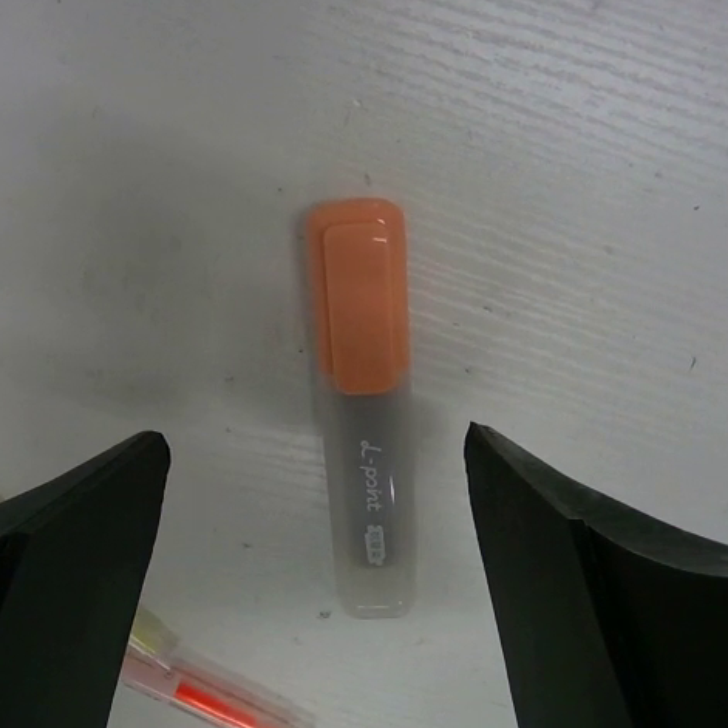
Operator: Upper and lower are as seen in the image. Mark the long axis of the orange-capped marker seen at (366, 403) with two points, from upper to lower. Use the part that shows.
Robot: (354, 199) and (378, 616)
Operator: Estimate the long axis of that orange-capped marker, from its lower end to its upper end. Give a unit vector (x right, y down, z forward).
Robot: [-0.05, -0.88, -0.47]
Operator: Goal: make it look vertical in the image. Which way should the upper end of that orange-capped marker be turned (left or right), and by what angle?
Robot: turn it 3° right
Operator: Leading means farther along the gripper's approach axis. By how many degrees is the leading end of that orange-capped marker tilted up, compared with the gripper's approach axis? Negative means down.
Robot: 68
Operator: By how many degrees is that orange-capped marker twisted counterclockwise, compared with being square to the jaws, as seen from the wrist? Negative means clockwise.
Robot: 4
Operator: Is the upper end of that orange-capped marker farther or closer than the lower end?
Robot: closer
